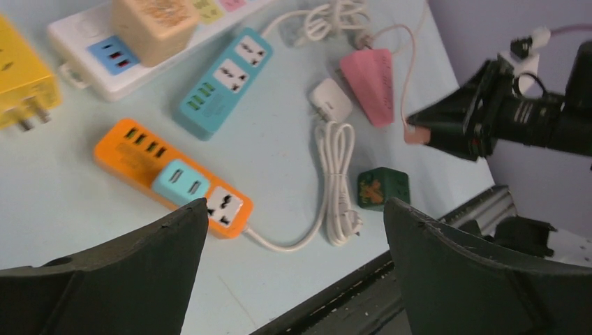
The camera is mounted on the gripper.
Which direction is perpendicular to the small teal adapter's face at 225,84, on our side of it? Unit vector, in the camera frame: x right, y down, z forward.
x=0.53, y=-0.23, z=-0.81
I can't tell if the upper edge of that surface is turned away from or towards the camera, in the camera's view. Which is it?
Away from the camera.
